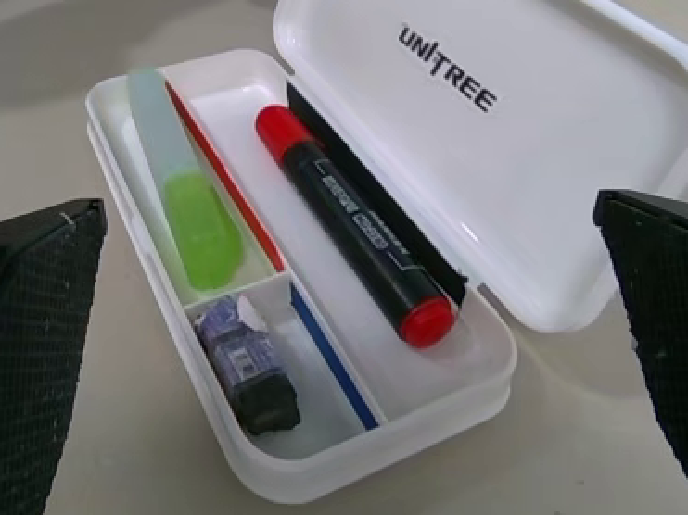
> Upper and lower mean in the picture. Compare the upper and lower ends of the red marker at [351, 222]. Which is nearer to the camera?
The lower end
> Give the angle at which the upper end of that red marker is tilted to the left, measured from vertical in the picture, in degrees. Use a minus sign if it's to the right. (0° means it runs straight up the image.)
37
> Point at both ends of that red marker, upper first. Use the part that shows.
[265, 109] and [440, 340]
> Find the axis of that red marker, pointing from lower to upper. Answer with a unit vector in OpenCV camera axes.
[-0.46, -0.65, 0.61]
